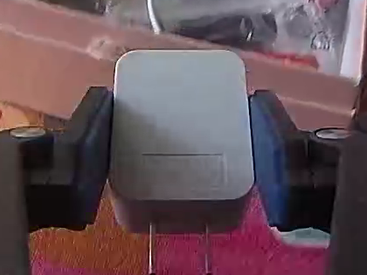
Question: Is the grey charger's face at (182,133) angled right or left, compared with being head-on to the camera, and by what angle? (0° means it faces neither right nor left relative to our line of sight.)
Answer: Left by 1 deg.

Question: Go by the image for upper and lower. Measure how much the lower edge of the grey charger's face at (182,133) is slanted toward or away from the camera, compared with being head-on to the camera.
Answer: Toward by 29 deg.

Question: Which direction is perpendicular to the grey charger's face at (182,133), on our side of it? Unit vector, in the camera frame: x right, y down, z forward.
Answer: x=-0.01, y=-0.47, z=-0.88

